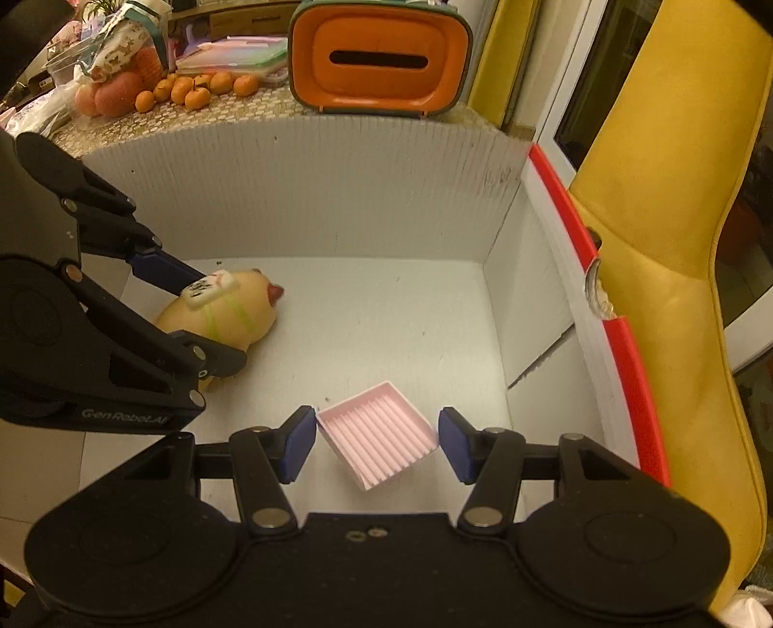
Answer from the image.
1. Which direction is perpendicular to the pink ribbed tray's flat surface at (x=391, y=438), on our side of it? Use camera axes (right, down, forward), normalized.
x=0.05, y=-0.77, z=-0.64
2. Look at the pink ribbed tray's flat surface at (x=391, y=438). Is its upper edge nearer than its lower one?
No
